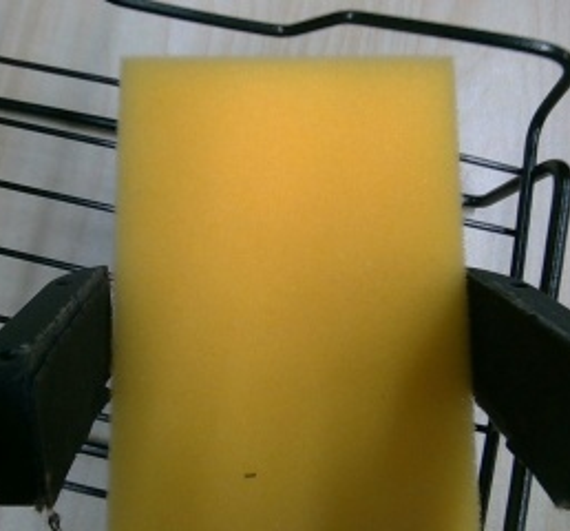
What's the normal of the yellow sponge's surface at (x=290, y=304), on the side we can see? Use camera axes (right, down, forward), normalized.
x=0.10, y=-0.12, z=-0.99
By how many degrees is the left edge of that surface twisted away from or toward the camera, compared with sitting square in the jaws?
1° toward the camera
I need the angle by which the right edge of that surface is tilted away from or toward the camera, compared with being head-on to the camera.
7° away from the camera
